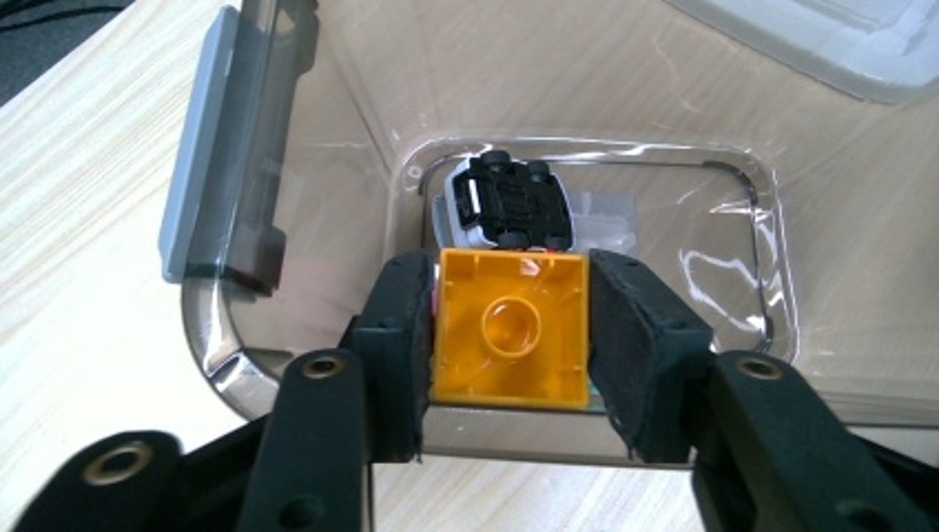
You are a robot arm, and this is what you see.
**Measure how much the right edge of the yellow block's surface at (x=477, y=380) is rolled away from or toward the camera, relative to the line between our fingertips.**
5° away.

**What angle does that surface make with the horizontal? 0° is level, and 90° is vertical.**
7°.

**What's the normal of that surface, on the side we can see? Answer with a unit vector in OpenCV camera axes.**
(0.09, -0.21, -0.97)

